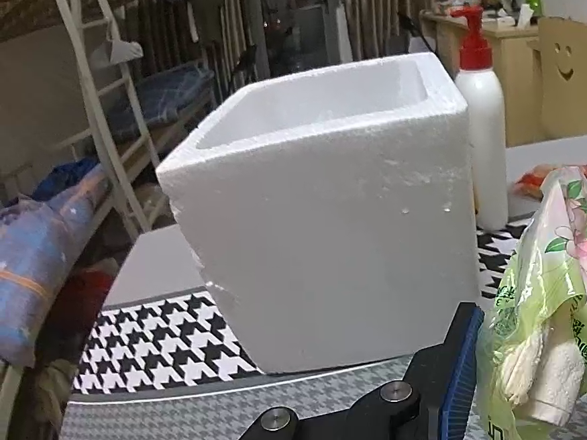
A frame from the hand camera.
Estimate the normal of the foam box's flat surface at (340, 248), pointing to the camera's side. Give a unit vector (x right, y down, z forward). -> (-0.16, 0.52, -0.84)
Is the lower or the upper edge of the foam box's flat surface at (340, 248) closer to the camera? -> Upper
